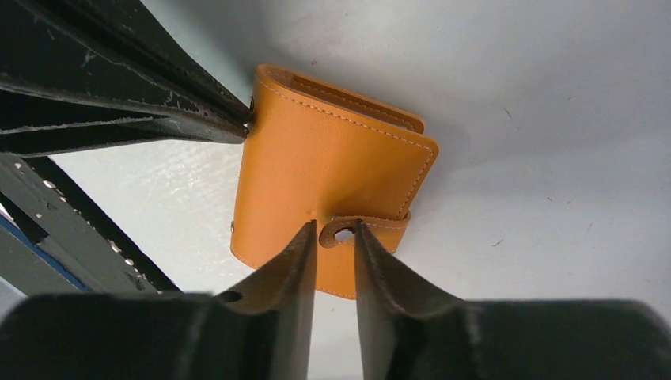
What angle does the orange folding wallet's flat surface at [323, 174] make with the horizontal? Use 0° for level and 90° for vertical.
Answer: 4 degrees
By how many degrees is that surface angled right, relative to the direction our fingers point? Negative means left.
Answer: -12
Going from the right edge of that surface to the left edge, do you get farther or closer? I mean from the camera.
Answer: farther
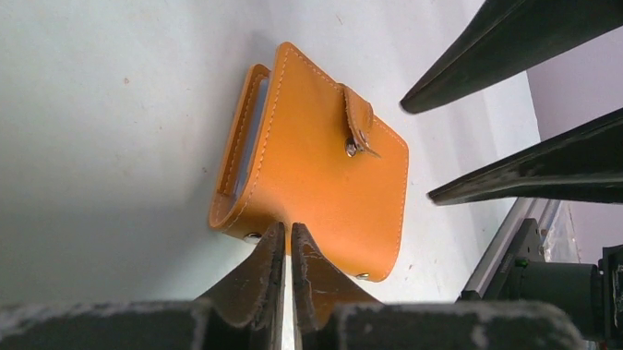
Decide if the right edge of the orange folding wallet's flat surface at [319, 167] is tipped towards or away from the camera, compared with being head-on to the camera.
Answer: away
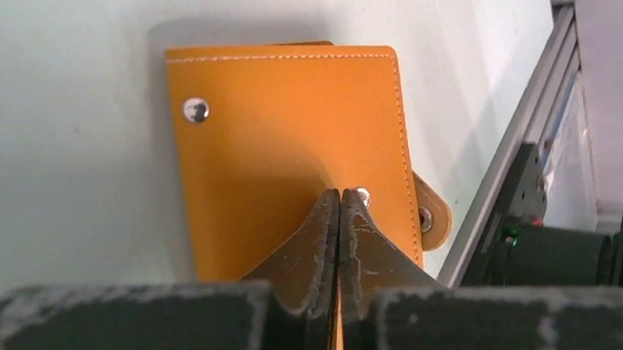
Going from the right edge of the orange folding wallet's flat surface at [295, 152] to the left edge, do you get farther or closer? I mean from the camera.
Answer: closer
